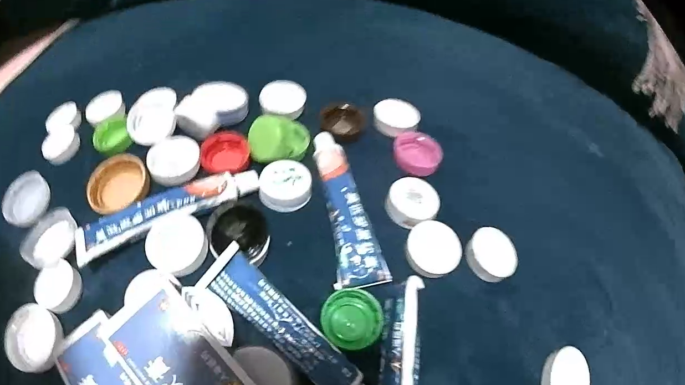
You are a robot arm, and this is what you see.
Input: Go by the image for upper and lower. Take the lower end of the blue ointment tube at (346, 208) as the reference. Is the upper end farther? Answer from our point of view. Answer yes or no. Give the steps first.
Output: Ends: upper (321, 132); lower (366, 287)
Axis, lower to upper (right, down, forward): [-0.22, -0.80, 0.56]
Result: yes
